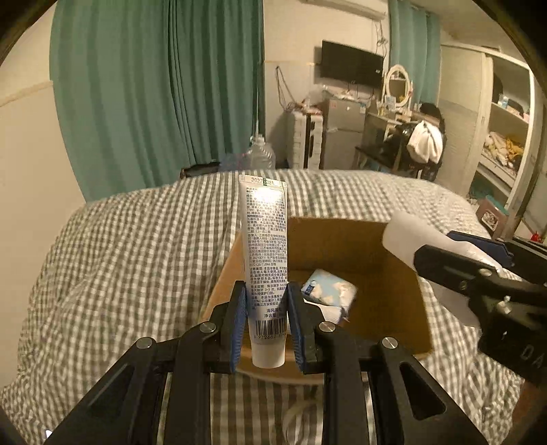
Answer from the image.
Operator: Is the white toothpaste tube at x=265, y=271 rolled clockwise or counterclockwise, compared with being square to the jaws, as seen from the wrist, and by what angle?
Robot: Counterclockwise by 3 deg
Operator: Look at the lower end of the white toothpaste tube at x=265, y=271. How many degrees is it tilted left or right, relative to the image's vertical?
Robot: Right by 2 deg
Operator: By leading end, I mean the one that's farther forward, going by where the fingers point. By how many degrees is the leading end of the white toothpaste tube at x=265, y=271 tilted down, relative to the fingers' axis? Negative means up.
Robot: -67
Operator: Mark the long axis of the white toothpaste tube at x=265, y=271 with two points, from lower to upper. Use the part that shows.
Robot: x=269, y=368 and x=261, y=173
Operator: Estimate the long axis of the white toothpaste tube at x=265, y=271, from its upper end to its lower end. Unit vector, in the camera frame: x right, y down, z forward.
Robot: [0.05, 0.98, -0.18]
